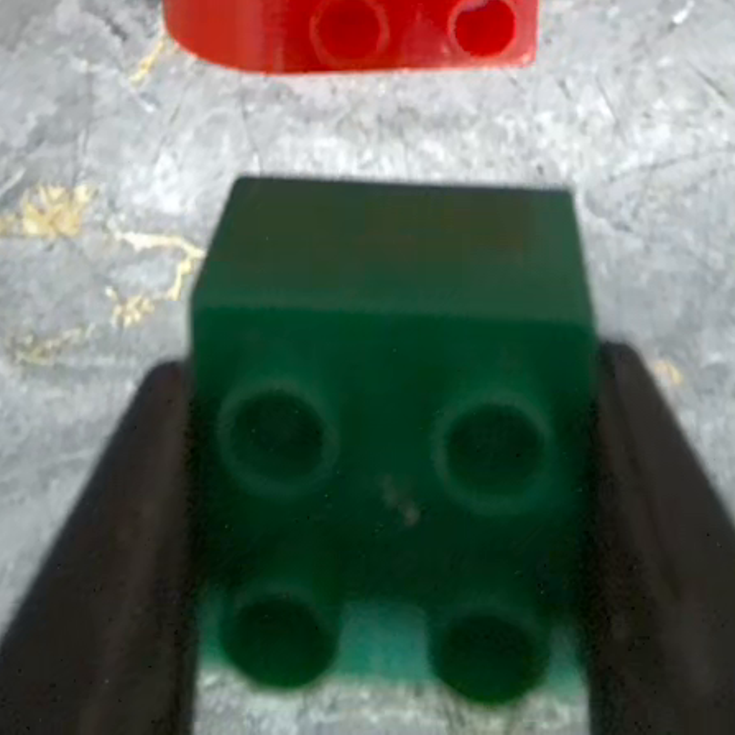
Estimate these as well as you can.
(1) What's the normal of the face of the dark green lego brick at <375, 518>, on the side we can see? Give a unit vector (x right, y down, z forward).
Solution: [-0.08, 0.50, -0.86]
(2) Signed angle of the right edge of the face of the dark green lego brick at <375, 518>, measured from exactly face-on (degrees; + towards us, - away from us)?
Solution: 5
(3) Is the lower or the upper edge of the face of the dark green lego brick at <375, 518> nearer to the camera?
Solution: the upper edge
